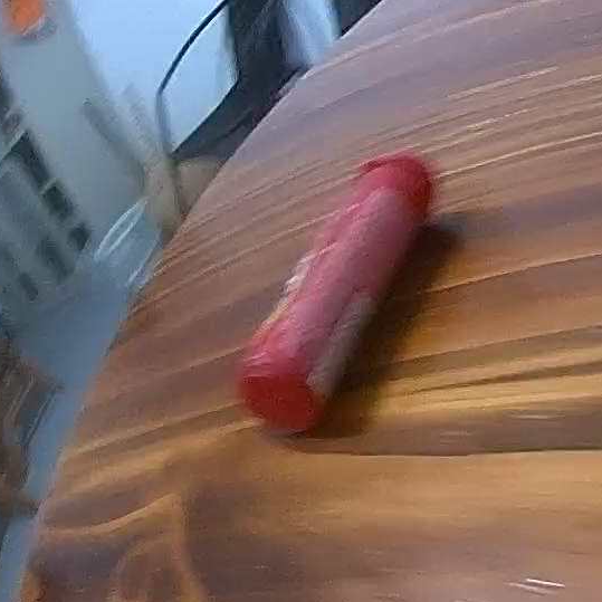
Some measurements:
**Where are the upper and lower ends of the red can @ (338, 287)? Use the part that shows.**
(417, 156) and (274, 427)

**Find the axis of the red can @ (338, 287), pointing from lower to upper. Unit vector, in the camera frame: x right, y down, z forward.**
(0.42, -0.76, 0.50)

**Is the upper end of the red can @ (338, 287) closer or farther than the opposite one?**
Farther.

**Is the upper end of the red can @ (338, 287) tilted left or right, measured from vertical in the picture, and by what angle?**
28° right.

